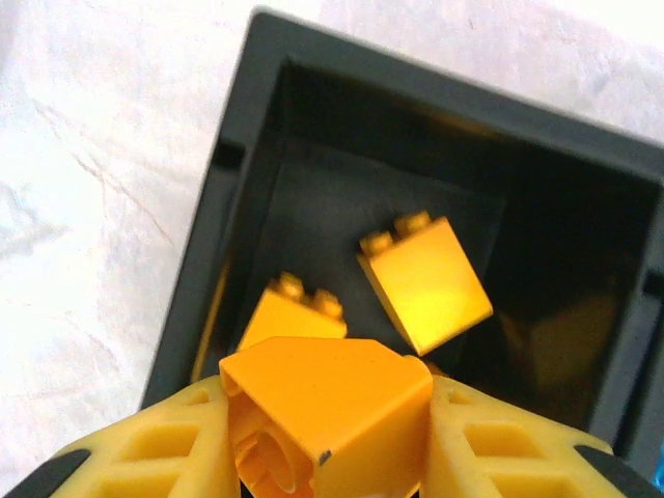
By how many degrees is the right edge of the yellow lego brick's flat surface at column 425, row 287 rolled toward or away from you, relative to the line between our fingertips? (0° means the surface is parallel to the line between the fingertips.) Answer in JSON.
{"direction": "away", "degrees": 3}

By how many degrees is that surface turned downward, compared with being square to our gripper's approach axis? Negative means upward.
-23

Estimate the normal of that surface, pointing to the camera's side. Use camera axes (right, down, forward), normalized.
(0.07, 0.05, -1.00)

